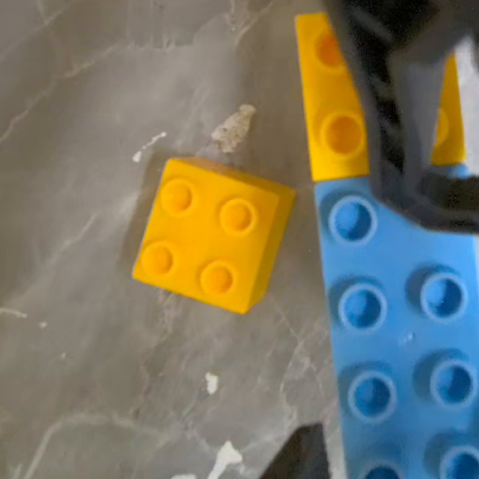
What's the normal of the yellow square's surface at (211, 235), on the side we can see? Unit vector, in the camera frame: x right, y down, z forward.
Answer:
[-0.27, 0.12, -0.96]
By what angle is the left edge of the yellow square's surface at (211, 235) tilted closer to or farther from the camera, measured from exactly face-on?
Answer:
farther from the camera by 18 degrees
